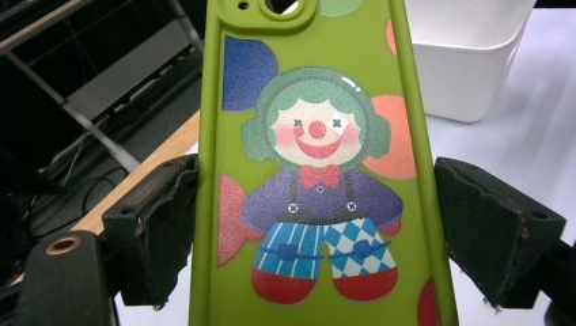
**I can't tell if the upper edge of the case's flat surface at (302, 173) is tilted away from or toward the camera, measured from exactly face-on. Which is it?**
Away from the camera

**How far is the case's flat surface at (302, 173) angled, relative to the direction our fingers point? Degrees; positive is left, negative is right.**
-2

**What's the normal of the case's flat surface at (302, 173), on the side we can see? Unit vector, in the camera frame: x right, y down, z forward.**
[0.03, -0.27, -0.96]

